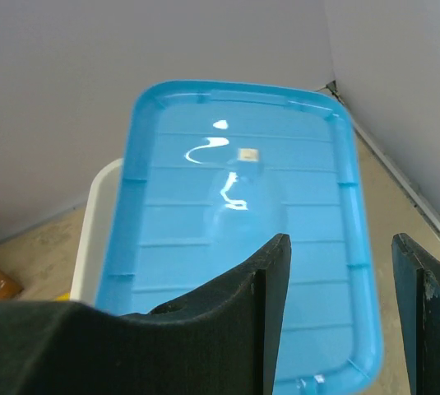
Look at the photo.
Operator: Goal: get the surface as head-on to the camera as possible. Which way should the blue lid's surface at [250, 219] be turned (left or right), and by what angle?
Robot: Turn it 4° right.
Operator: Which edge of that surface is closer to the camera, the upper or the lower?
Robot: The lower edge.
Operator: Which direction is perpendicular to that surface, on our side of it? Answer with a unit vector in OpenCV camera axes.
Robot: x=-0.14, y=-0.44, z=-0.89
